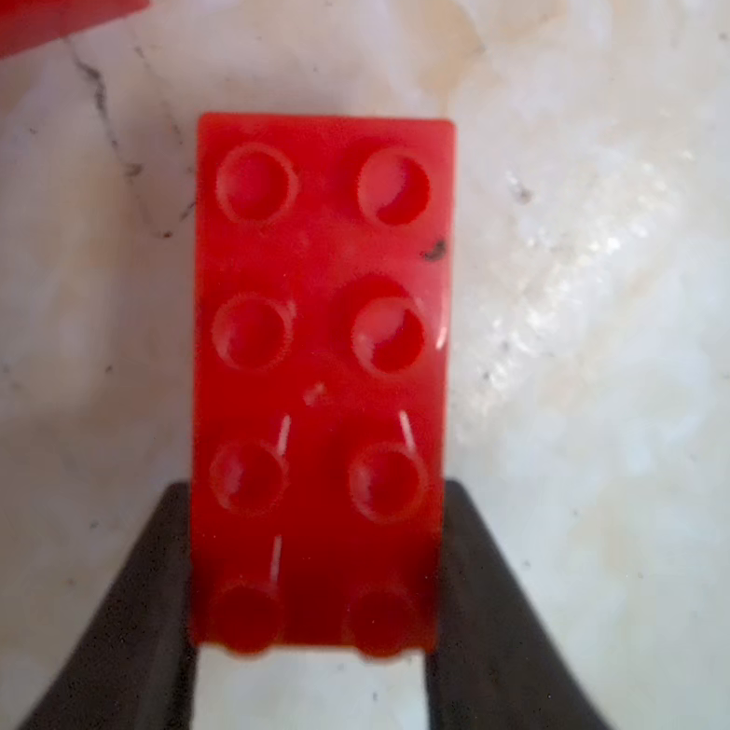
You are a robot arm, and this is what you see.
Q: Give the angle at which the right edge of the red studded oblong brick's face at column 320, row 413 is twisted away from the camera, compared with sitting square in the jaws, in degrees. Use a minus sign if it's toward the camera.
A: 1
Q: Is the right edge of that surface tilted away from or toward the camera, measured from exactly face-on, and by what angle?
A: away by 2 deg
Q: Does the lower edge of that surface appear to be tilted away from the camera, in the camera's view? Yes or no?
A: yes
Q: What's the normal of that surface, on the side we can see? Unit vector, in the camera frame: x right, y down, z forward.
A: (0.10, 0.30, -0.95)
